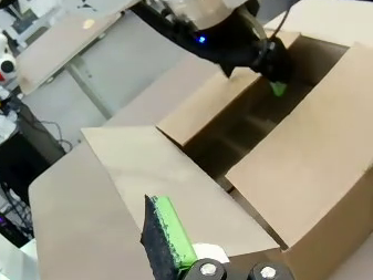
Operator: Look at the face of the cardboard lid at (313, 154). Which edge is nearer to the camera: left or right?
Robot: the right edge
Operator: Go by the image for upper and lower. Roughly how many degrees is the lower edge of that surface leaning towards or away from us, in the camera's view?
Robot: towards us by 39°
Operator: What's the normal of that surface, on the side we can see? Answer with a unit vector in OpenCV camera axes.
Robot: x=-0.45, y=-0.64, z=-0.62
